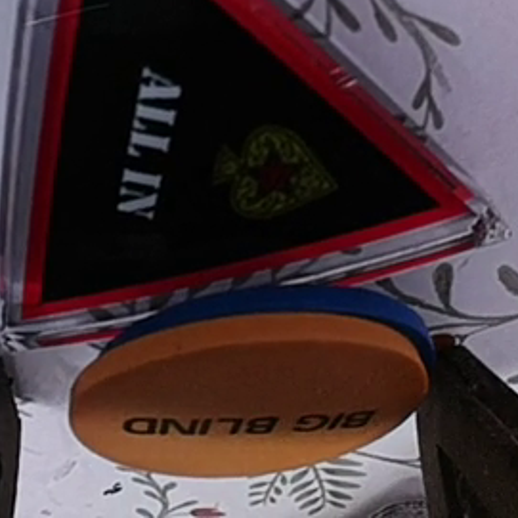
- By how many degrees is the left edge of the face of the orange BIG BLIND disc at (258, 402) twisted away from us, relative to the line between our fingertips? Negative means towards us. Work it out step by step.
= Normal (right, down, forward): [0.09, 0.71, -0.70]
Line between the fingertips: [1.00, -0.03, 0.06]
Result: -2
